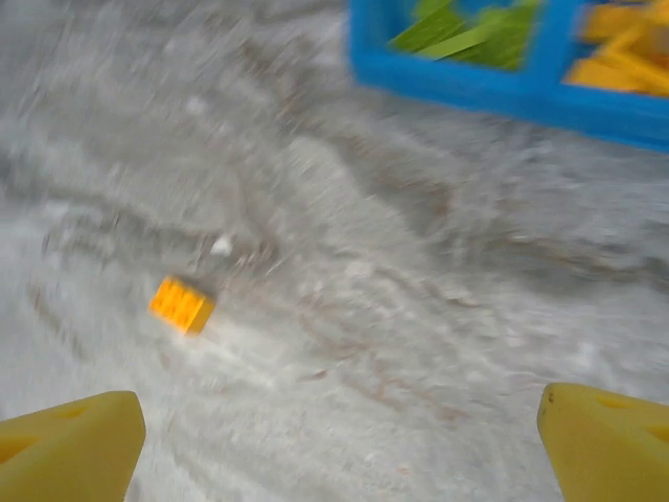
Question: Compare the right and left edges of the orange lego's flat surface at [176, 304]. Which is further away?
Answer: Left

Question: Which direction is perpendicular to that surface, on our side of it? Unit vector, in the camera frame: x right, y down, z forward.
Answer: x=-0.25, y=-0.32, z=-0.91

